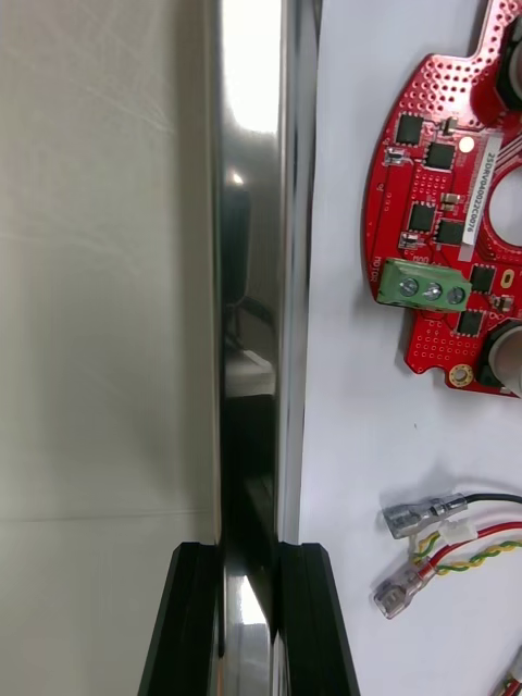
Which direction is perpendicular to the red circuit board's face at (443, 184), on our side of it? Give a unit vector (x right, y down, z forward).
[0.08, 0.26, -0.96]
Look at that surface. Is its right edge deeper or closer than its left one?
Deeper.
